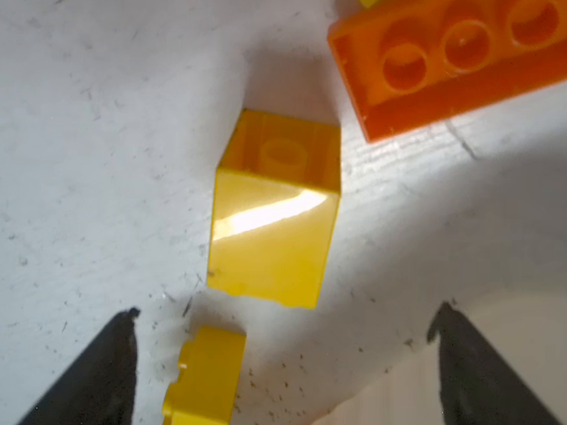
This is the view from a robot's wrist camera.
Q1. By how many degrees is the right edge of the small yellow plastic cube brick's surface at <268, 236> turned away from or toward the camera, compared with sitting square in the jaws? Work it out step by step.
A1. Normal (right, down, forward): [-0.11, 0.62, -0.77]
Line between the fingertips: [1.00, 0.00, -0.01]
Result: toward by 6°

